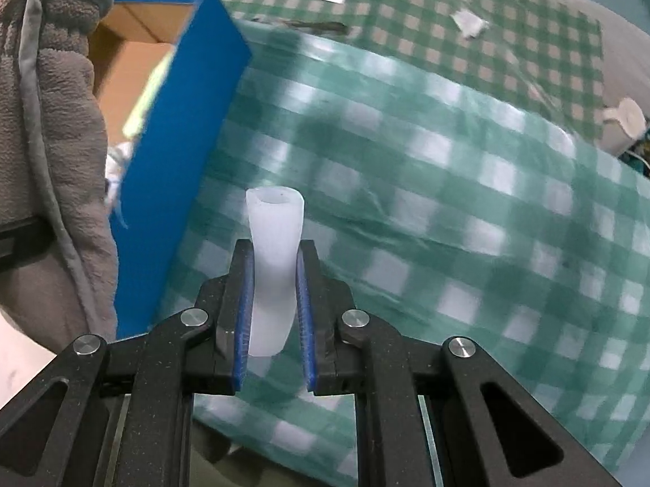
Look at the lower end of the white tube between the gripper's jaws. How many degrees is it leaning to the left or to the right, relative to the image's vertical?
3° left
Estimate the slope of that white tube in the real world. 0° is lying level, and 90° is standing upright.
29°
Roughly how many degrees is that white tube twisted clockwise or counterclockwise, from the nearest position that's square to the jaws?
2° CW
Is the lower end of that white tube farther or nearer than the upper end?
Farther
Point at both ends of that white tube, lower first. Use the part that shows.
(271, 357) and (279, 186)
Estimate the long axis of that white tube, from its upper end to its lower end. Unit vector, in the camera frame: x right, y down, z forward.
(-0.09, 0.88, 0.46)
